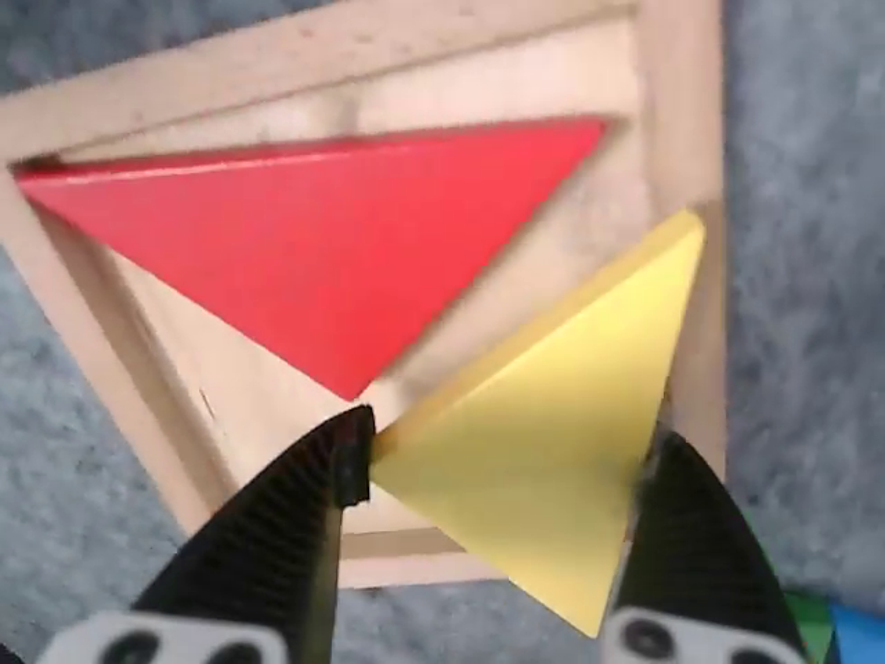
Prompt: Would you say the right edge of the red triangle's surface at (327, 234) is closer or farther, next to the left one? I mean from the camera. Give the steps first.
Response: Normal (right, down, forward): (-0.09, 0.52, -0.85)
Result: closer

